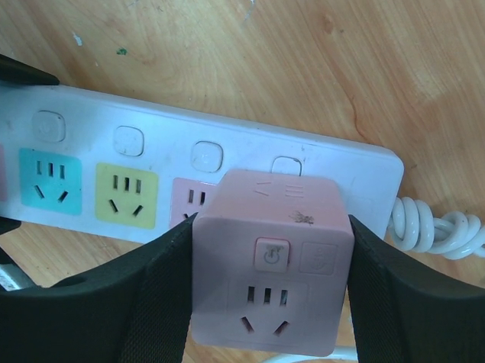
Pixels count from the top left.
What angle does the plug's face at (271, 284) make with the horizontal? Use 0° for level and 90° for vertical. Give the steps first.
Normal (right, down, forward): [-0.15, 0.22, -0.96]
Up: [-0.15, 0.30, -0.94]
Result: 5 degrees
